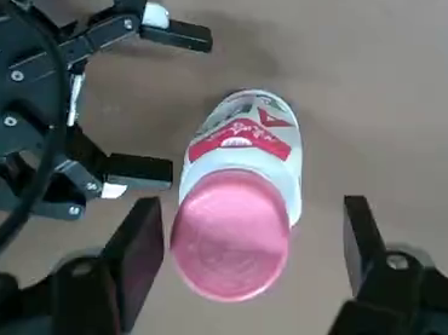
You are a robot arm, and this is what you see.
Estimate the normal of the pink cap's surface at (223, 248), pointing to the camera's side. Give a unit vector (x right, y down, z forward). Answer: [-0.12, 0.16, -0.98]
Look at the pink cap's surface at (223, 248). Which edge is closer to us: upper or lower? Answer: The upper edge
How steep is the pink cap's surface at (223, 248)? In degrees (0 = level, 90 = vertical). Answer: 5 deg
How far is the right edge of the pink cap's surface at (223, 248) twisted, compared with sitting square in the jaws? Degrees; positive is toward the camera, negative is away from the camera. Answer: 0
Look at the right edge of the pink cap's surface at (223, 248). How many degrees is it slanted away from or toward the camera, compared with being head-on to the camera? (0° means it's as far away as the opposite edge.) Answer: 7 deg toward the camera
